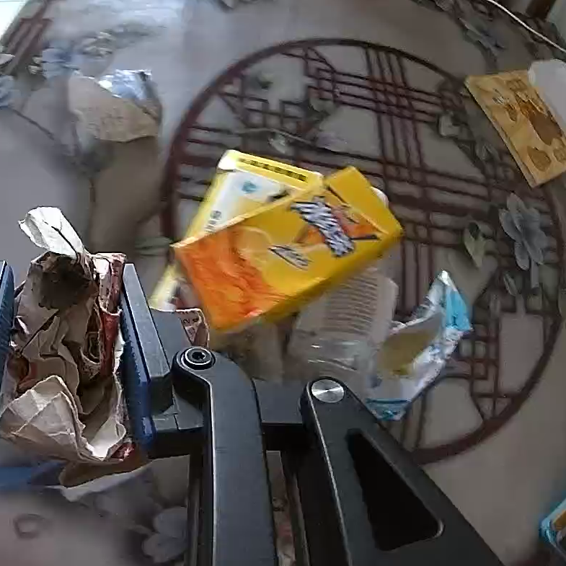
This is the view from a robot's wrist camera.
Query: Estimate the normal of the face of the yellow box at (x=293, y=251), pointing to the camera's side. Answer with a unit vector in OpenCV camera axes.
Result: [0.22, -0.38, -0.90]
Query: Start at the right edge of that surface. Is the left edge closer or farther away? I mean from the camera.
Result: Closer
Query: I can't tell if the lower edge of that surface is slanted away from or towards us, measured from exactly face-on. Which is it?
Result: Towards
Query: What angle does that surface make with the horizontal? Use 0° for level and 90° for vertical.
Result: 2°
